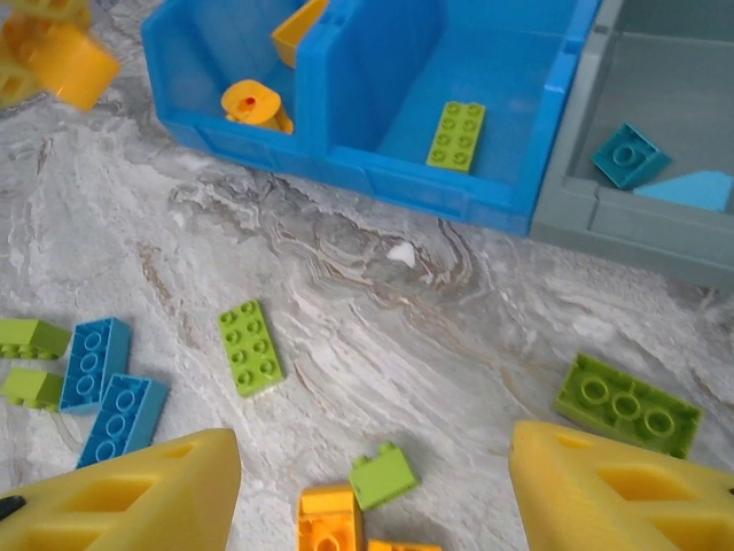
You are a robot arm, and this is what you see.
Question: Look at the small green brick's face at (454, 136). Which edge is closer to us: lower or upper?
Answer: lower

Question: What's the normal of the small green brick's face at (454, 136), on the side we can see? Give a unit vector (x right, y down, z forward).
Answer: (-0.21, -0.44, -0.87)

